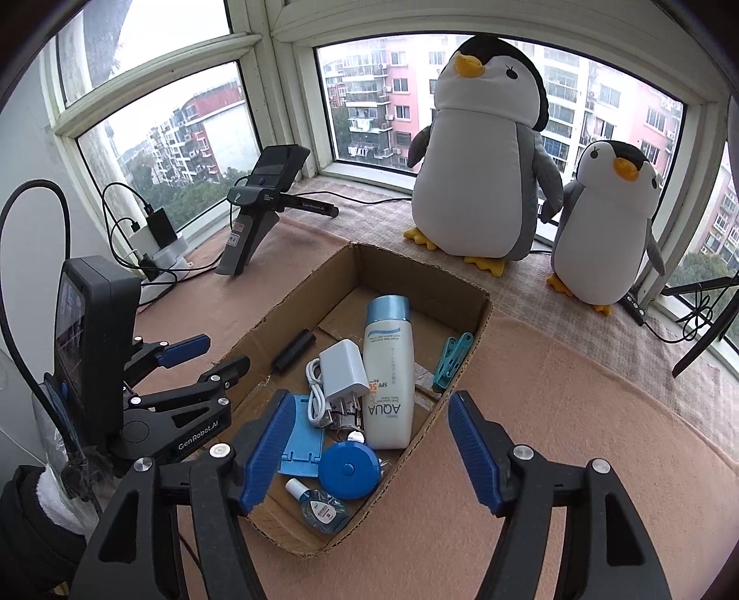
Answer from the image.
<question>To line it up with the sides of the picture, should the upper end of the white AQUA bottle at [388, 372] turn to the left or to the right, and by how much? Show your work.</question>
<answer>Ends: upper [388, 295]; lower [387, 449]
Result: 0°</answer>
